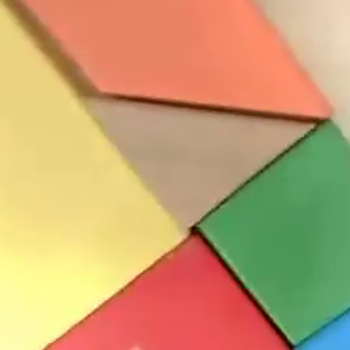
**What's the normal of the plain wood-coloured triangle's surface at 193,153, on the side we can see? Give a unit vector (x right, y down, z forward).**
(-0.15, 0.12, -0.98)

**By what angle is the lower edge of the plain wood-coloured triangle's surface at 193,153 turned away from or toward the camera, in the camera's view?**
5° away.

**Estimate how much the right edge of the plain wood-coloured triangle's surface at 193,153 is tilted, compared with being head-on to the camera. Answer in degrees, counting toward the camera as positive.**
7

